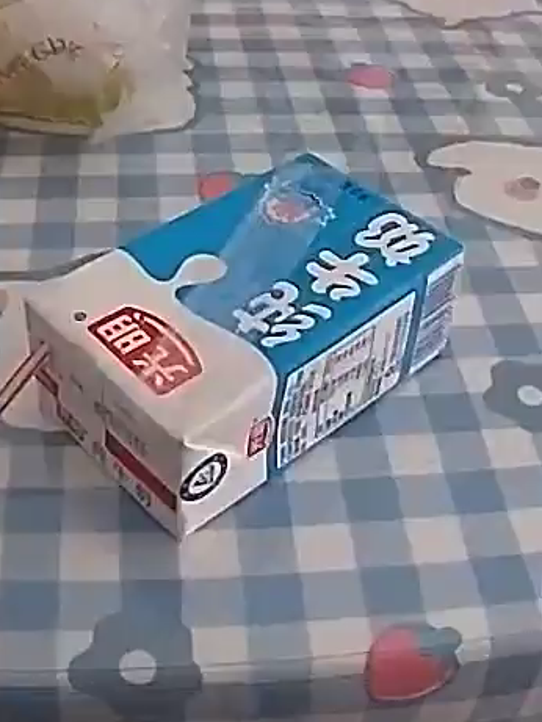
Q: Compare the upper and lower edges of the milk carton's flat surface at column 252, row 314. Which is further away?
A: The upper edge
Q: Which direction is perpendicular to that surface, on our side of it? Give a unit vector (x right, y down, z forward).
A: x=0.06, y=-0.70, z=-0.71
